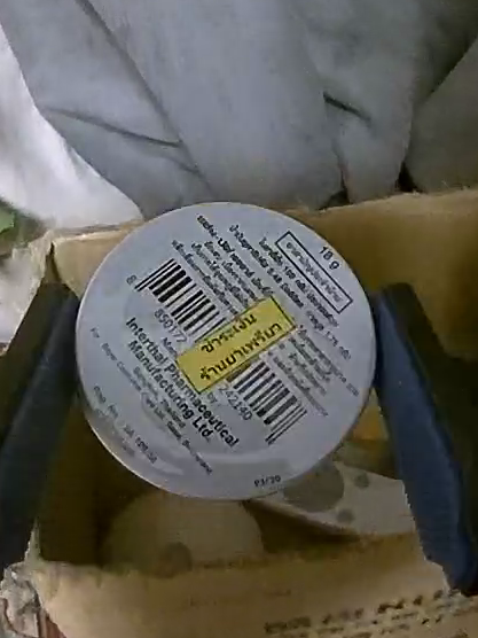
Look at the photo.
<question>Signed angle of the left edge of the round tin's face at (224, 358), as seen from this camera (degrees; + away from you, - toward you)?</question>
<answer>-3</answer>
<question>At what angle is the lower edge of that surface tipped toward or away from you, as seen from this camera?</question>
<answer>Toward me by 5 degrees.</answer>
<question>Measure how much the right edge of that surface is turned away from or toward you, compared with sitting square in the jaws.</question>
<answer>Away from me by 2 degrees.</answer>
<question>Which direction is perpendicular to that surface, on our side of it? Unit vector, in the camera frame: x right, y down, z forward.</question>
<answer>(0.07, -0.14, -0.99)</answer>
